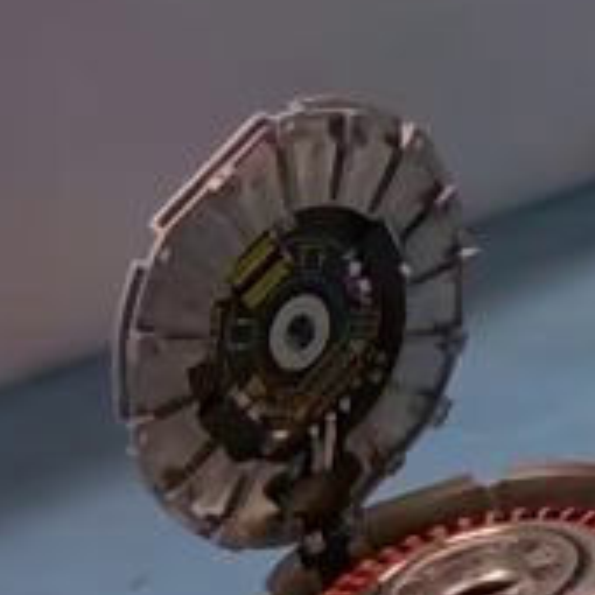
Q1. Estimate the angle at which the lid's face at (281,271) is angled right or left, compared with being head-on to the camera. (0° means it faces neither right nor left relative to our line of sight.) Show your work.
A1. Normal (right, down, forward): (0.45, 0.17, -0.88)
Result: right by 27 degrees

